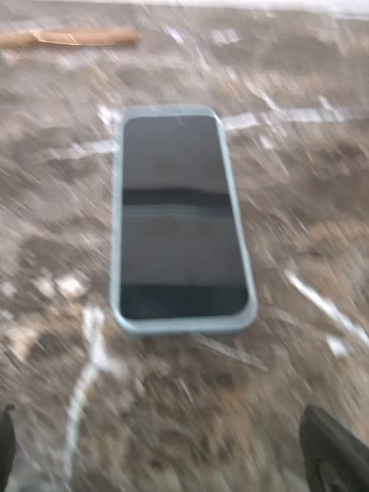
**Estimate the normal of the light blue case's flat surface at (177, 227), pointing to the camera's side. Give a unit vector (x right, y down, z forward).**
[0.11, -0.52, -0.85]

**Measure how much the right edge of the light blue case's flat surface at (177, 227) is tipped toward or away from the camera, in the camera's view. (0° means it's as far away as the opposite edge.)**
6 deg away

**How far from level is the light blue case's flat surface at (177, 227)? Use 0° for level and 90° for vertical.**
1 deg

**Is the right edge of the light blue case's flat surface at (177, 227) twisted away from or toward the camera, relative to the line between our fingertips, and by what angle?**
1 deg away

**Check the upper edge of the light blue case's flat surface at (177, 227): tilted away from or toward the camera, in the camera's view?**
away

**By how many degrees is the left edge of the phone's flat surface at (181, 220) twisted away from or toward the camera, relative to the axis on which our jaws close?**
1 deg toward

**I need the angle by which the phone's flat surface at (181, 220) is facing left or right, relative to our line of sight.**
7 deg right

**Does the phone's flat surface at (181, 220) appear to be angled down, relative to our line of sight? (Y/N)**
N

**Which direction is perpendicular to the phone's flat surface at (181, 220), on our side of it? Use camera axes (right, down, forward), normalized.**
[0.11, -0.52, -0.85]

